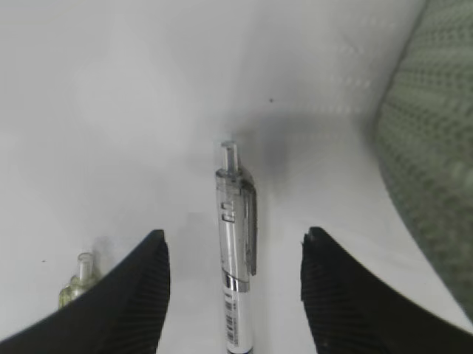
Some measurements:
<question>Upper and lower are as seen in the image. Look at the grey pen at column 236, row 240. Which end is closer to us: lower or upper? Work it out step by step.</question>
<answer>Ends: lower column 240, row 353; upper column 233, row 141
Axis, upper to lower (right, down, forward): (0.03, 0.95, 0.30)
Result: upper</answer>
